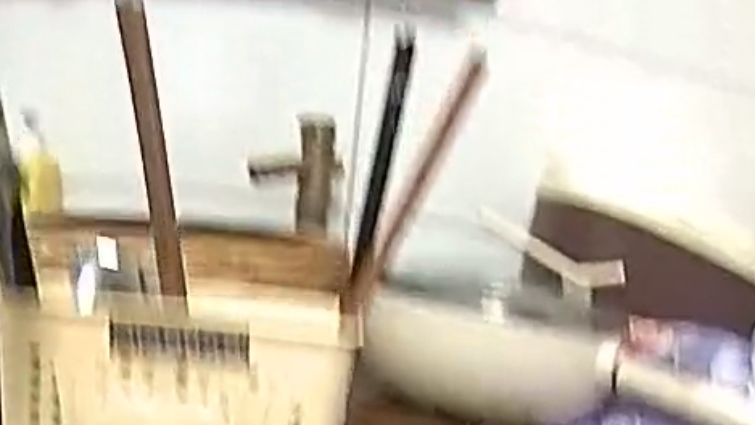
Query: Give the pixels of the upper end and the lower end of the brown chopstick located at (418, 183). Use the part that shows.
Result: (486, 52) and (349, 316)
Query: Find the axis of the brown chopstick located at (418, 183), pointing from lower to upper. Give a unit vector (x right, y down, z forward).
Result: x=0.45, y=-0.89, z=0.10
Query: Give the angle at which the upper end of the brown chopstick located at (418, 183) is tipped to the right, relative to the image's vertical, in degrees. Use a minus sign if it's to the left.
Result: 27
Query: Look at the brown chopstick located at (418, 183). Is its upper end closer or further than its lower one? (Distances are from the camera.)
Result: further
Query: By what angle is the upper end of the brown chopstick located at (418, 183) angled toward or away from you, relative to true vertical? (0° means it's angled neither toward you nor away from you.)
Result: away by 8°
